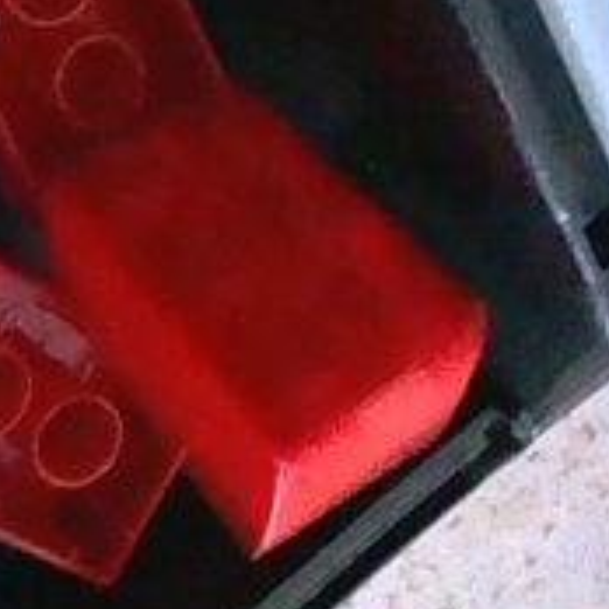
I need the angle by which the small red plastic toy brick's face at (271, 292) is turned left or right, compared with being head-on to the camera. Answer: 2° left
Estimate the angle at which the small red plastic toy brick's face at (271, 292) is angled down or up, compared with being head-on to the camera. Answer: 34° up
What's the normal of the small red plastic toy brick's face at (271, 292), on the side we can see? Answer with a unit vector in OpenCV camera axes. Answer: (-0.01, -0.55, -0.83)
